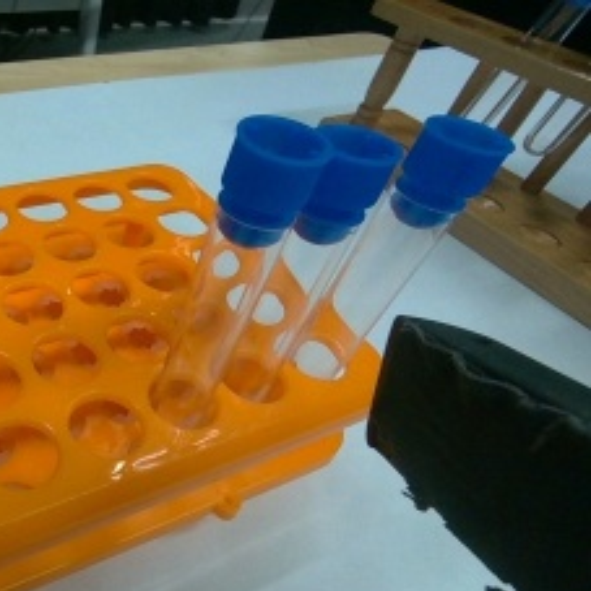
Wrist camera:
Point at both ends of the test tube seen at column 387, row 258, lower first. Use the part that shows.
column 308, row 374 and column 479, row 123
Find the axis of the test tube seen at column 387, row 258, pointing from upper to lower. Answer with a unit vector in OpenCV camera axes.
(-0.37, 0.72, 0.59)
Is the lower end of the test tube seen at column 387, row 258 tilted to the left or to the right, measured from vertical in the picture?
Left.
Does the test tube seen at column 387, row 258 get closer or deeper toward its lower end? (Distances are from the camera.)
Deeper.
